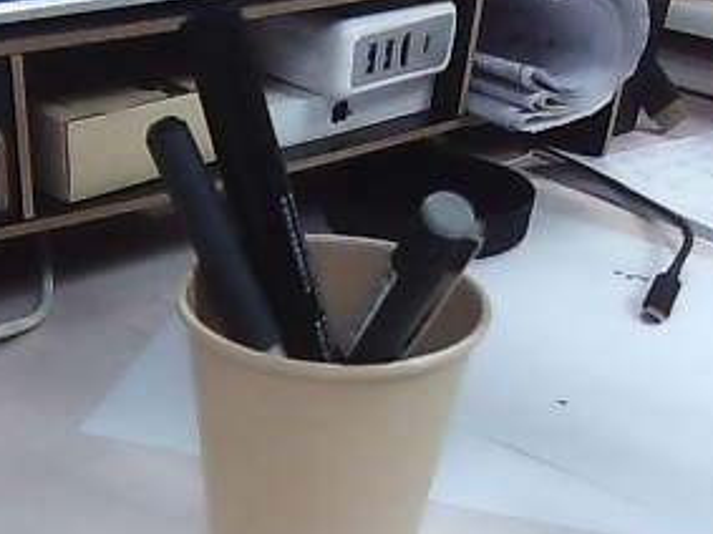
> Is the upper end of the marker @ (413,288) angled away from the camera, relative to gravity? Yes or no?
No
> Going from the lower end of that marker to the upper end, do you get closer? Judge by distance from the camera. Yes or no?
Yes
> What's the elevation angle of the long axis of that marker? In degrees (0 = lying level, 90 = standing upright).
67 deg
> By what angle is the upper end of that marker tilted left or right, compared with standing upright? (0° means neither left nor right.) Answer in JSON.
{"direction": "right", "degrees": 20}
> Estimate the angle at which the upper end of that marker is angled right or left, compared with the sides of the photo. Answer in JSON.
{"direction": "right", "degrees": 31}
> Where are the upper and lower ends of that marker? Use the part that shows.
(466,200) and (363,371)
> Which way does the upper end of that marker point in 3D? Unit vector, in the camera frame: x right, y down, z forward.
(0.38, -0.72, -0.58)
